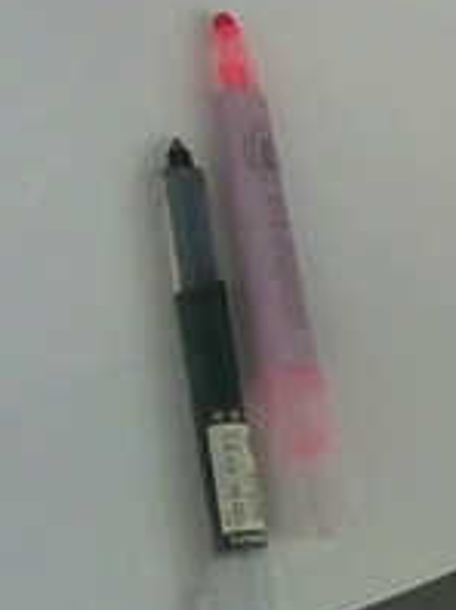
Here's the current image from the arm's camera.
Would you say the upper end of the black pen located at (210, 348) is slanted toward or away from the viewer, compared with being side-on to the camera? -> Away.
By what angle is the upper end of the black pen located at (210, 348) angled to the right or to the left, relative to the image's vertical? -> 9 degrees left.
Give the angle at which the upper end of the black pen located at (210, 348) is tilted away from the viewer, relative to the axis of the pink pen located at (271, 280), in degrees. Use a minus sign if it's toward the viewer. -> 3
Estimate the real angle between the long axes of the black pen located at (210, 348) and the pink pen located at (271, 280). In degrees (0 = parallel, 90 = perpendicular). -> 3 degrees.
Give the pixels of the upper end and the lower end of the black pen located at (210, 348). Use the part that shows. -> (176, 143) and (243, 550)
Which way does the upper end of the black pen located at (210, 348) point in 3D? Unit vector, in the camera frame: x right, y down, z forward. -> x=-0.13, y=-0.89, z=0.43
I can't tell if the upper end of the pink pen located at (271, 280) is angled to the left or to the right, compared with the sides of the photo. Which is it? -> Left.
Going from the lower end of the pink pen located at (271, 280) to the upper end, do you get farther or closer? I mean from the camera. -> Farther.
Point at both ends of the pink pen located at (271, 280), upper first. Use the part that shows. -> (223, 13) and (317, 539)
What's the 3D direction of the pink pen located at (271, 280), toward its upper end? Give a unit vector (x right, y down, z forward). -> x=-0.13, y=-0.92, z=0.38
